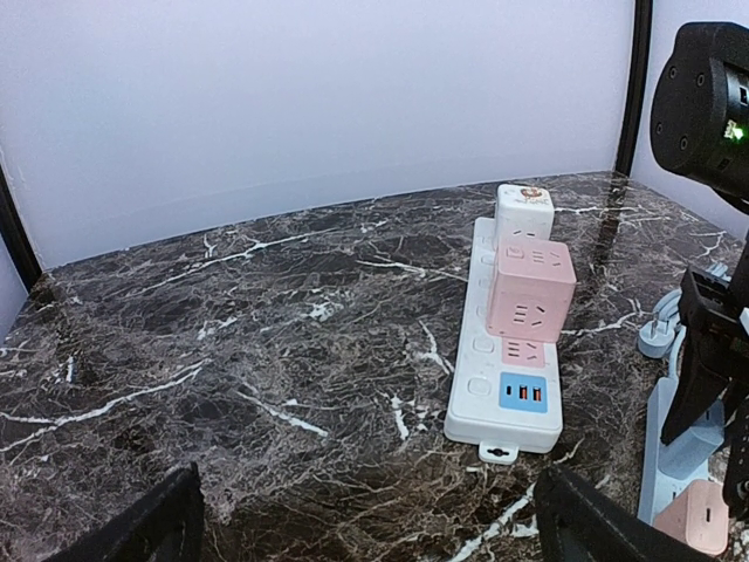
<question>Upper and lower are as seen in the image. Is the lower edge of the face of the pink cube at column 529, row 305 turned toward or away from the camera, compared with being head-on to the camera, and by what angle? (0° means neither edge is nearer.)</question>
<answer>37 degrees away from the camera.</answer>
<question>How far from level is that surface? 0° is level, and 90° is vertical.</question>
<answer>90 degrees.</answer>
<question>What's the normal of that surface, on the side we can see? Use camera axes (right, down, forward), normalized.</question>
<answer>(-0.27, 0.55, -0.79)</answer>
